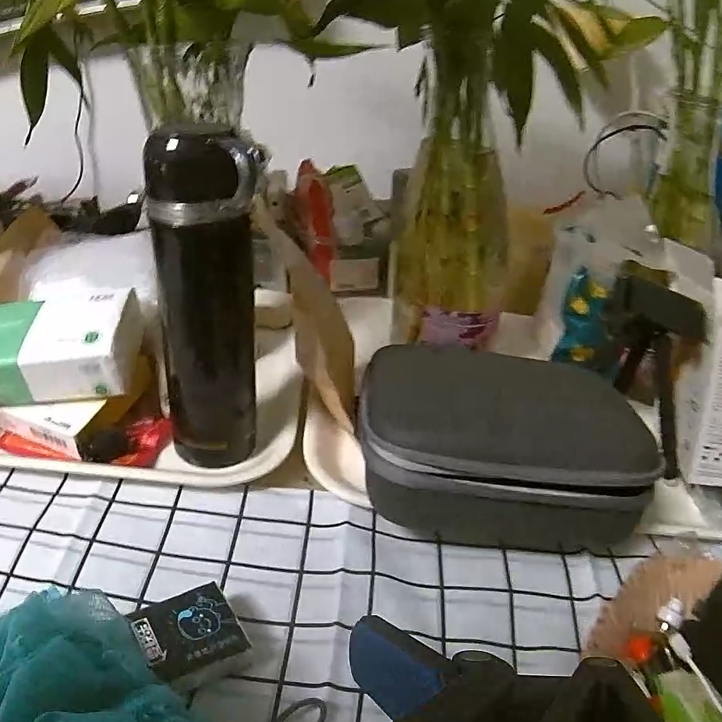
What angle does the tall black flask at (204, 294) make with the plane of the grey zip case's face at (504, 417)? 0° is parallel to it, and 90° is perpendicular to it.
84°
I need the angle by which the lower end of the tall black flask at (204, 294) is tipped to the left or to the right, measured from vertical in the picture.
right by 4°
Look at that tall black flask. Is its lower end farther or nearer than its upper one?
farther
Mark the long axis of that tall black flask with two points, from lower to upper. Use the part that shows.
(214, 467) and (191, 123)
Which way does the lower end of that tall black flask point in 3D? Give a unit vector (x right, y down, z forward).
(-0.11, 0.84, 0.53)
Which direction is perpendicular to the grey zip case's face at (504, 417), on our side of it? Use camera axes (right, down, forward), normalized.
(0.02, -0.88, -0.48)
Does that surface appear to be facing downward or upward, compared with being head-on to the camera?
up
